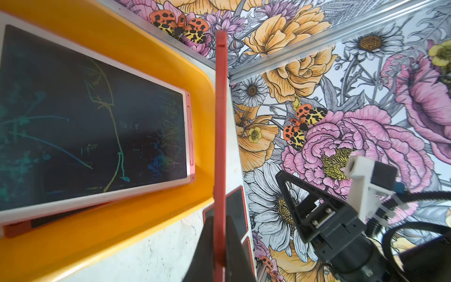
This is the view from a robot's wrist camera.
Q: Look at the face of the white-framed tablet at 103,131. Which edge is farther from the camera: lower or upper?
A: Upper
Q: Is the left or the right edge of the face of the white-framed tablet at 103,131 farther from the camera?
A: Right
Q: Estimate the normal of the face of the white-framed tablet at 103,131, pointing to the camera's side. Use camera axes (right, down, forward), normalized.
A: (0.84, -0.14, -0.53)
